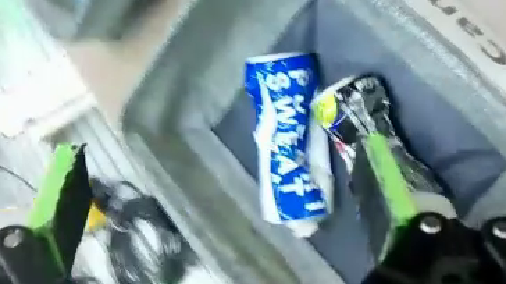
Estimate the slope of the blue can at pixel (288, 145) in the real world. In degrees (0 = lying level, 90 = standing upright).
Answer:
3 deg
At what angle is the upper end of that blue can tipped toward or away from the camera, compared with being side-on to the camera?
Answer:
1 deg toward
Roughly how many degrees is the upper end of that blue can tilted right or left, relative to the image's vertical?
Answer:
8 deg left
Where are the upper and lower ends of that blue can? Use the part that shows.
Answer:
(274, 53) and (301, 238)
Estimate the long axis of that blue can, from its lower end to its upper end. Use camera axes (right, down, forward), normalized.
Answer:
(-0.14, -0.99, -0.01)
